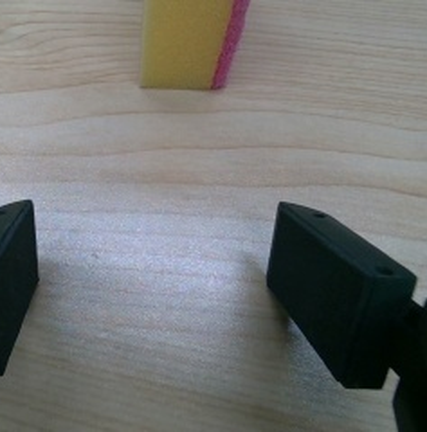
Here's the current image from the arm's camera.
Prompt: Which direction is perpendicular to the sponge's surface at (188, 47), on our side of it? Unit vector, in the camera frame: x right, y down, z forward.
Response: x=0.04, y=0.89, z=-0.46

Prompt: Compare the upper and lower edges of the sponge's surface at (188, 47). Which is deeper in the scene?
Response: The lower edge

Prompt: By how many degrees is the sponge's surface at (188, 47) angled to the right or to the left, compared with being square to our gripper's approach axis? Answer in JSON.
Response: {"direction": "left", "degrees": 5}

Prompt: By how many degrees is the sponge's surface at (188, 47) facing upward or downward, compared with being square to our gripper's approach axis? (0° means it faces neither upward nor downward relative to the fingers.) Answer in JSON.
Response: {"direction": "down", "degrees": 45}

